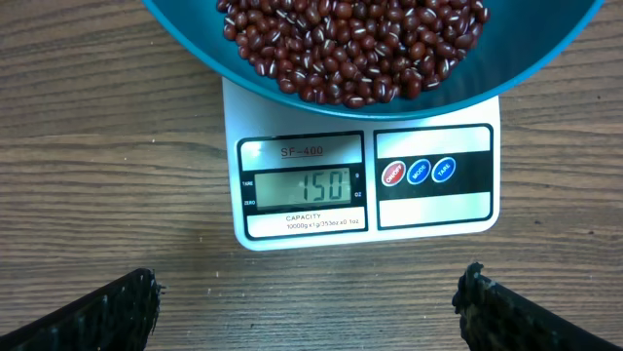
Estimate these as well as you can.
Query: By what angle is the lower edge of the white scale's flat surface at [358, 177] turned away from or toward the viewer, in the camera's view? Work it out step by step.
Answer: Normal (right, down, forward): x=0.05, y=0.10, z=-0.99
Result: 6° away
